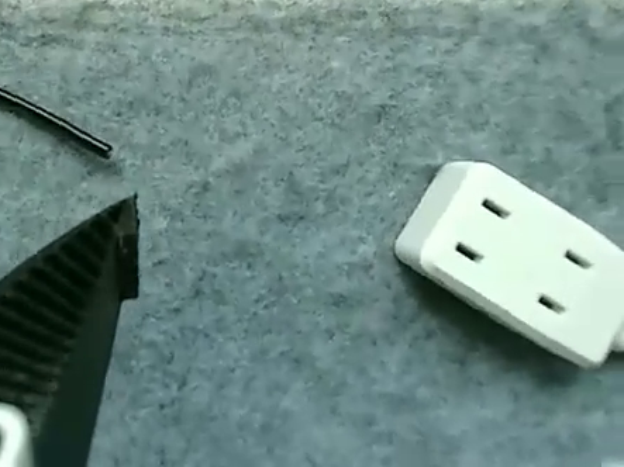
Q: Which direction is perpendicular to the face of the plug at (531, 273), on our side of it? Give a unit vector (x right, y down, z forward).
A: (0.20, 0.09, -0.98)
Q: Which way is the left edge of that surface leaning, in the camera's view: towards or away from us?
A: Towards us
